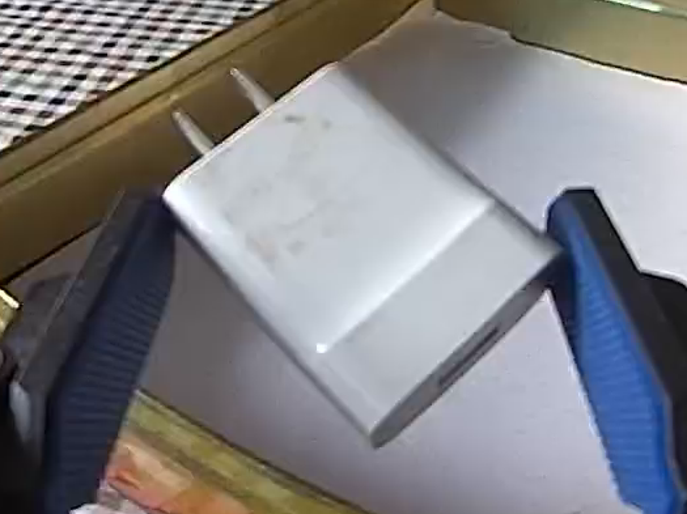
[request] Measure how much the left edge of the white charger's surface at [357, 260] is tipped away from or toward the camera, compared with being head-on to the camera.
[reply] 8° away.
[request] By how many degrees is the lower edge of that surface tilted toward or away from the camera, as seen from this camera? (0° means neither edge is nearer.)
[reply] 22° toward.
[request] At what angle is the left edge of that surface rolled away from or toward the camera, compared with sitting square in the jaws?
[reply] 8° away.
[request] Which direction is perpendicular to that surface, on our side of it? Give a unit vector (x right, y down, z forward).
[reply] x=-0.14, y=-0.37, z=-0.92
